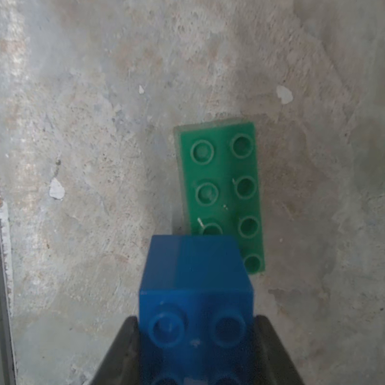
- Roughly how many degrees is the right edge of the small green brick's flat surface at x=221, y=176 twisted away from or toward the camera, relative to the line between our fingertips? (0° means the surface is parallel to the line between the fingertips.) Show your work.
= Normal (right, down, forward): (0.16, 0.31, -0.94)
Line between the fingertips: (1.00, 0.01, -0.02)
Result: 10° away
